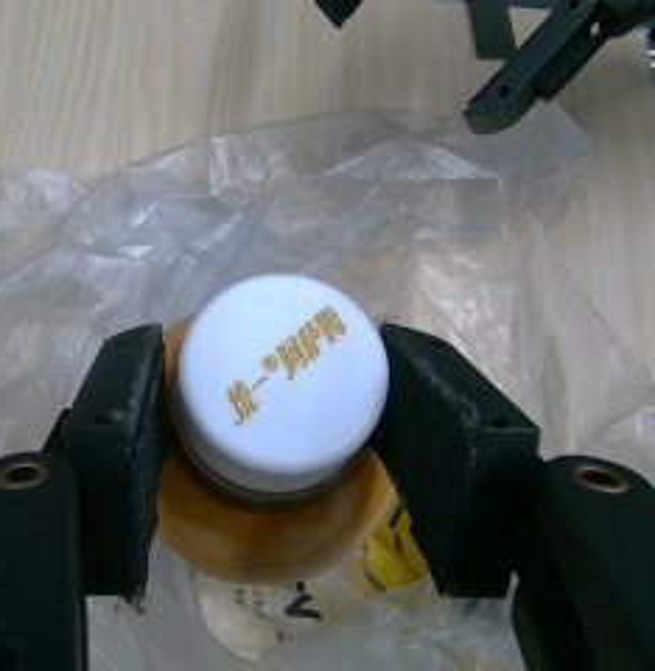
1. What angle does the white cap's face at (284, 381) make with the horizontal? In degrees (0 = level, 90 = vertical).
0 degrees
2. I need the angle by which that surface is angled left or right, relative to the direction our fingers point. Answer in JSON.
{"direction": "right", "degrees": 1}
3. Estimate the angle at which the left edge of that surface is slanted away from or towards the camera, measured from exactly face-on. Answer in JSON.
{"direction": "towards", "degrees": 7}
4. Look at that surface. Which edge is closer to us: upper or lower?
Lower
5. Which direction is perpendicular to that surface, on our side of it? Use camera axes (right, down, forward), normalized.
(0.18, -0.34, -0.92)
